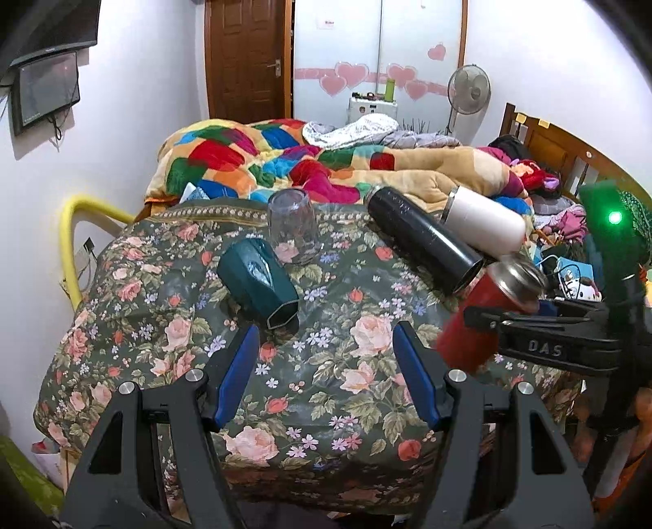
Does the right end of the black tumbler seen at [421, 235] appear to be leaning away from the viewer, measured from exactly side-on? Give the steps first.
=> Ends: right [470, 282]; left [368, 190]
Axis, left to right (right, down, forward): [0.48, 0.65, -0.58]
Result: No
